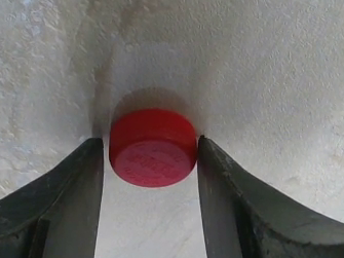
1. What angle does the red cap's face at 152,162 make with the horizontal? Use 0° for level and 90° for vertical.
1°.
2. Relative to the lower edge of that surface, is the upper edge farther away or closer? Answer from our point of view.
Closer.
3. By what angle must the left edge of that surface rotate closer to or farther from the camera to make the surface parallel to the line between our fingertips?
Turn it 1° farther from the camera.
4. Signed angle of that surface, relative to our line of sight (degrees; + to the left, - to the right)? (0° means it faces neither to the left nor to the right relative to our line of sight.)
-2
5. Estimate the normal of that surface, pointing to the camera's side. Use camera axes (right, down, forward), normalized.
(0.05, 0.73, -0.68)
